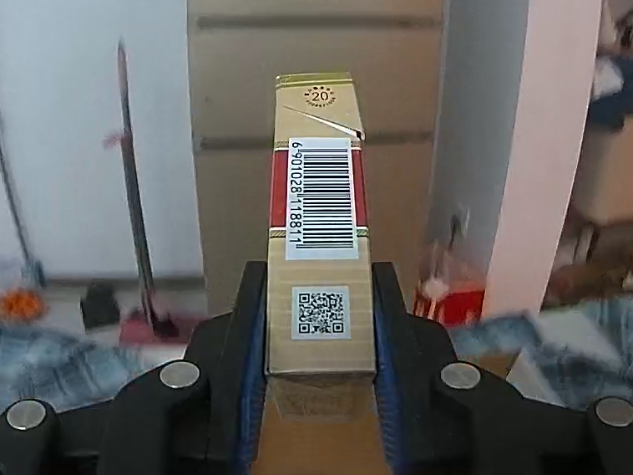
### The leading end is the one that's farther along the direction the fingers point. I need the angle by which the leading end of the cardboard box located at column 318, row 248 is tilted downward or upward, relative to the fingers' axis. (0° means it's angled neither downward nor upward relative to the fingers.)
Upward by 34°.

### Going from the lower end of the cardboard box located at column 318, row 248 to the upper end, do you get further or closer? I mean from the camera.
Further.

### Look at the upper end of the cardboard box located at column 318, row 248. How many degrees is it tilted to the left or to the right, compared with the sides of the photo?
To the left by 1°.

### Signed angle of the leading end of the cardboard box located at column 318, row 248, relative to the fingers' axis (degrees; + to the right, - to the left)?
-1

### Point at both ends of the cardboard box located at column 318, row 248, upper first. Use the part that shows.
column 314, row 73 and column 323, row 421

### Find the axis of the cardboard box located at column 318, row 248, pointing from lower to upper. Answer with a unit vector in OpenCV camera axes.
(-0.02, -0.86, 0.51)

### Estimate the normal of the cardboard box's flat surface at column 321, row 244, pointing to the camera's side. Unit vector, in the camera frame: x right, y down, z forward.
(-0.03, -0.51, -0.86)

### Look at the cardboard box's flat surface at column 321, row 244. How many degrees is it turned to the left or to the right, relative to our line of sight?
To the left by 1°.

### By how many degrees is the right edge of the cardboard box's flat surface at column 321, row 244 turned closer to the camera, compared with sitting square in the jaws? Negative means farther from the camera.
2

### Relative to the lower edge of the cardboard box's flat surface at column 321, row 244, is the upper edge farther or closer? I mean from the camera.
Farther.

